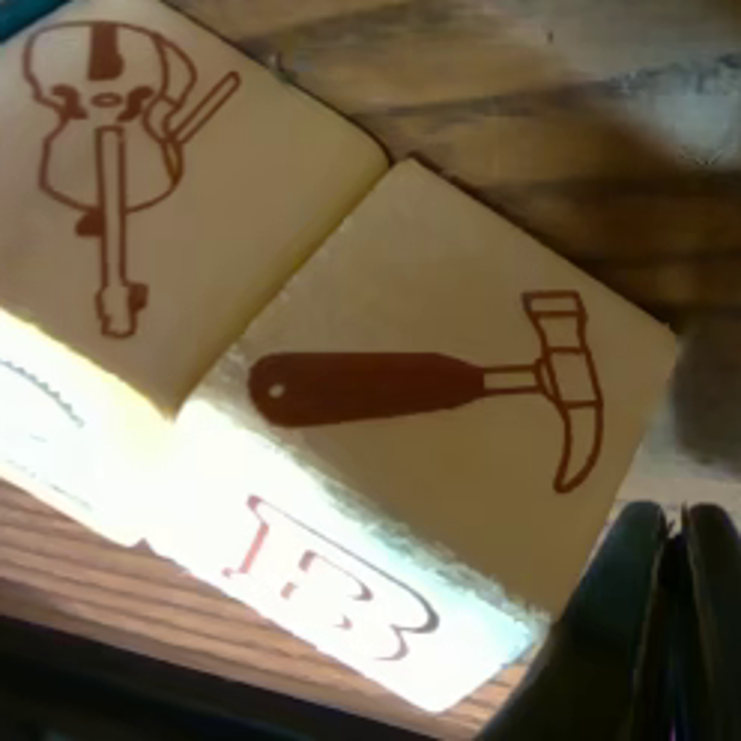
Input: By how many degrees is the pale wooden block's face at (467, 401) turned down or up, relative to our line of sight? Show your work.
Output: Normal (right, down, forward): x=0.18, y=-0.35, z=-0.92
Result: up by 20°
